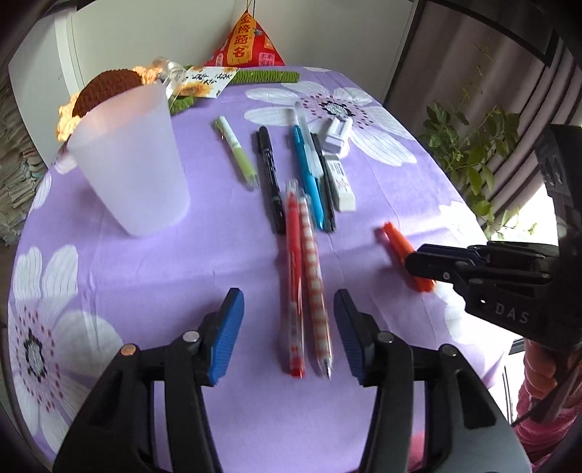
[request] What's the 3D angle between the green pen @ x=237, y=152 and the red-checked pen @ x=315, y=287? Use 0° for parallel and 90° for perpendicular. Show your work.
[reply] Ends: lower x=257, y=187; upper x=218, y=116
Axis, upper to lower (right, down, forward): [0.46, 0.79, -0.41]
Other ends: upper x=301, y=194; lower x=327, y=378
Other axis, lower to upper: [-0.10, -0.88, 0.46]
Result: 22°
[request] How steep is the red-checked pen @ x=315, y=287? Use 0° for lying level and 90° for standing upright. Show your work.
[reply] Ends: lower x=327, y=378; upper x=301, y=194
Axis, upper to lower (right, down, forward): [0.10, 0.88, -0.46]
Up: [0.11, -0.51, -0.86]
Result: 2°
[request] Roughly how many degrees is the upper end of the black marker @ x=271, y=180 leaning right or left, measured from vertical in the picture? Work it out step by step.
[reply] Ends: upper x=260, y=126; lower x=283, y=234
Result: left by 12°
